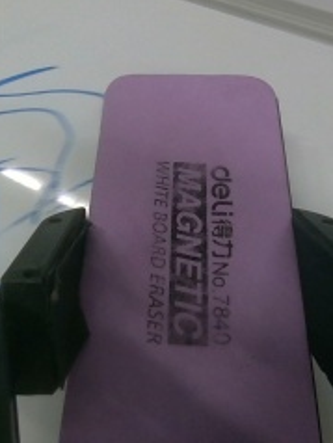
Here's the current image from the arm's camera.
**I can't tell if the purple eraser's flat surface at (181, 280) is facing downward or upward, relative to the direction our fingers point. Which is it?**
up

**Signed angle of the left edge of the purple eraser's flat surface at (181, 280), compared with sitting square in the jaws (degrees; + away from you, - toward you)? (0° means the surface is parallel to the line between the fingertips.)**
4

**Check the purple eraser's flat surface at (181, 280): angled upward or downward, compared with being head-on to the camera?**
up

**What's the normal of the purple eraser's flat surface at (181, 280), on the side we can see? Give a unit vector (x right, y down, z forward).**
(-0.01, -0.40, -0.92)

